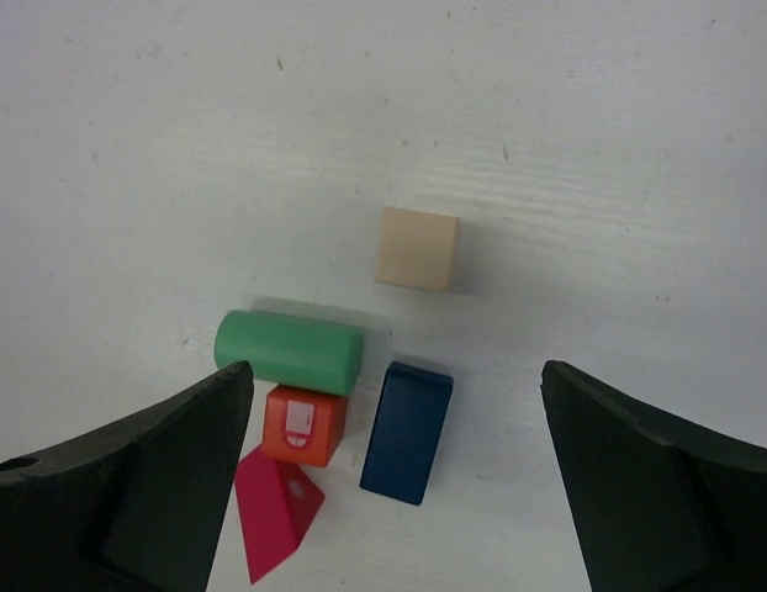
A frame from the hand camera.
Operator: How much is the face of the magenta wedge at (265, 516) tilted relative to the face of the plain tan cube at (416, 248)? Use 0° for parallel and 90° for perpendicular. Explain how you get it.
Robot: Normal (right, down, forward): x=-0.56, y=-0.45, z=-0.69
Other normal: x=-0.15, y=0.17, z=-0.97
Result: 47 deg.
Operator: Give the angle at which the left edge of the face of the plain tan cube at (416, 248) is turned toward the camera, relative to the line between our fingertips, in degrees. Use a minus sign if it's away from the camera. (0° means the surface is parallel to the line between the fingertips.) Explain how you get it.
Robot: Normal (right, down, forward): x=-0.15, y=0.17, z=-0.97
Line between the fingertips: x=1.00, y=0.00, z=-0.04
Result: -6
